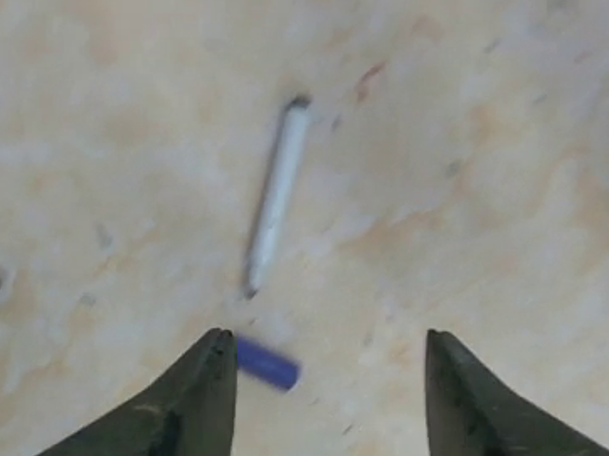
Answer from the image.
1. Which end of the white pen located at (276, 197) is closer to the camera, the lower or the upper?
lower
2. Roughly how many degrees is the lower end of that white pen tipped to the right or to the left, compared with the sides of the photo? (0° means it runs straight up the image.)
left by 15 degrees
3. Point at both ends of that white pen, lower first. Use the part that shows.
(250, 297) and (303, 96)
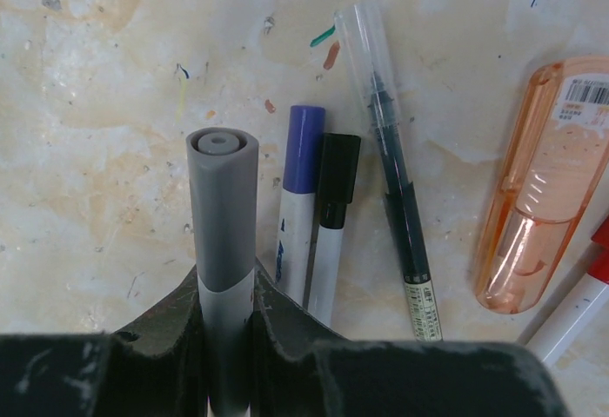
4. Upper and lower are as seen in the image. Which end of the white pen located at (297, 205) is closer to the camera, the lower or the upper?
upper
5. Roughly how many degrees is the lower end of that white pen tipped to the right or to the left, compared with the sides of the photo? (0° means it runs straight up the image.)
left by 5 degrees
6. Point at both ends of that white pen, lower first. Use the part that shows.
(287, 303) and (306, 106)
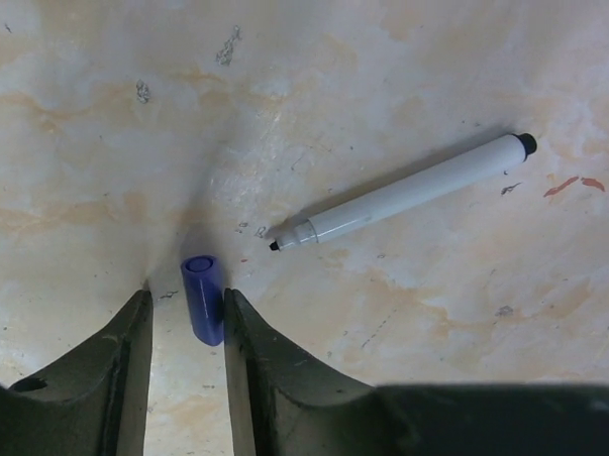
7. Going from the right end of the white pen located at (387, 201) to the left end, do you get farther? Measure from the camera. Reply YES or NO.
NO
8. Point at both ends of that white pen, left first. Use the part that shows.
(270, 248) and (535, 141)
